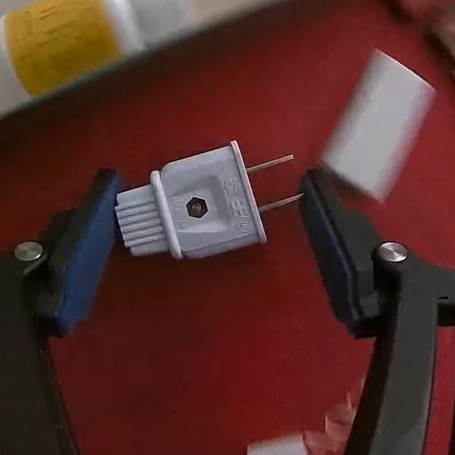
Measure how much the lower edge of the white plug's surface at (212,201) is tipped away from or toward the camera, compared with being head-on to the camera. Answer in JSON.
{"direction": "away", "degrees": 4}
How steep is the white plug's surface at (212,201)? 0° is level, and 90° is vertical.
3 degrees
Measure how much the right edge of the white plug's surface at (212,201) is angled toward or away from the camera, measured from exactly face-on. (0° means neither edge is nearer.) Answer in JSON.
{"direction": "away", "degrees": 4}
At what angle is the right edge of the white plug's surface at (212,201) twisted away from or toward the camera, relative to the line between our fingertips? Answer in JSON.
{"direction": "away", "degrees": 3}
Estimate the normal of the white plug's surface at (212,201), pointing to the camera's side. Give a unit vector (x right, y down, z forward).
[0.10, 0.14, -0.98]
